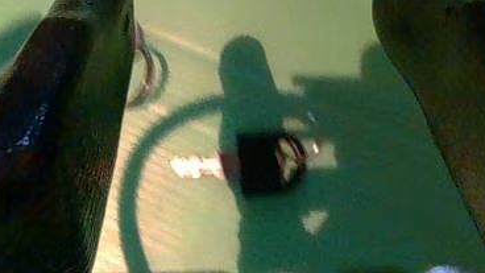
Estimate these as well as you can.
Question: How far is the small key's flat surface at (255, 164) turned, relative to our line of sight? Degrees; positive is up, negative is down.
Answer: 3

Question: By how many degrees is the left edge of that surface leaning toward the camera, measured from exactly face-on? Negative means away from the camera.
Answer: -1

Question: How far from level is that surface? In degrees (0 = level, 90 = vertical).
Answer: 3°

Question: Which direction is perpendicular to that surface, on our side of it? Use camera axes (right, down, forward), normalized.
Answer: [-0.04, -0.09, -0.99]

